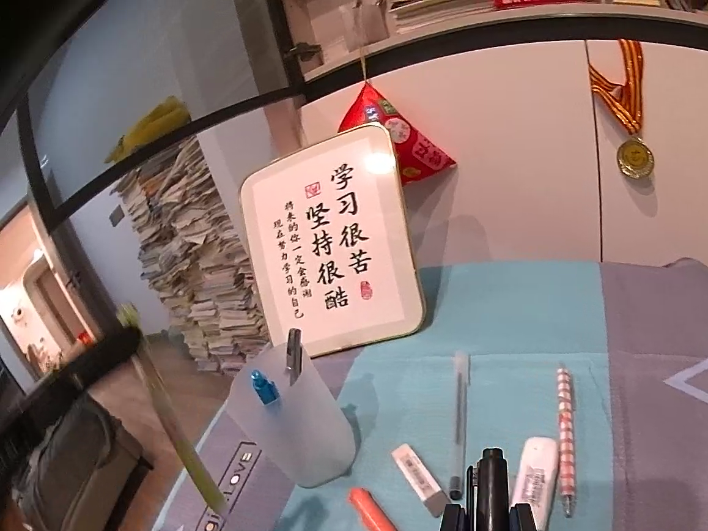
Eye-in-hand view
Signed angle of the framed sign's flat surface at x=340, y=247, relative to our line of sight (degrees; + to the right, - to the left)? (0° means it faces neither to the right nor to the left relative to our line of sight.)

-22

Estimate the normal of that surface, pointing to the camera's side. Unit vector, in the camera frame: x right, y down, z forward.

[-0.35, 0.03, -0.94]

